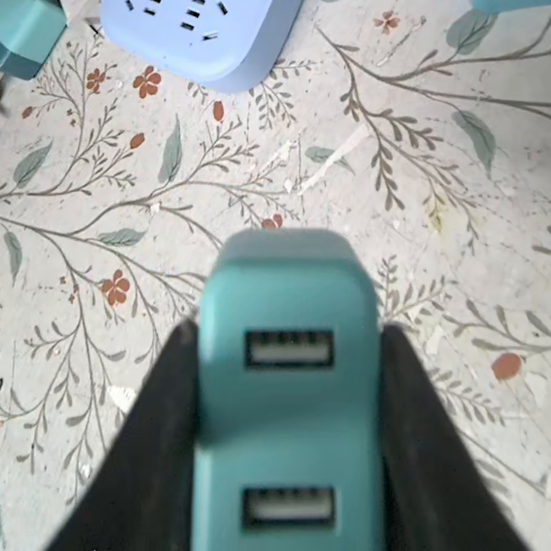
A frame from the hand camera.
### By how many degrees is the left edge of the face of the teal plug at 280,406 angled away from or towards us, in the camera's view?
Away from us by 1 degree

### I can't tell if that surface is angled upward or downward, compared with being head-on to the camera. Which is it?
Downward

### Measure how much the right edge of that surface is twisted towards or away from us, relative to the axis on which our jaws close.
0 degrees

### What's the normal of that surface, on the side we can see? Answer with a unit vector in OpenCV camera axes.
[-0.02, 0.15, -0.99]

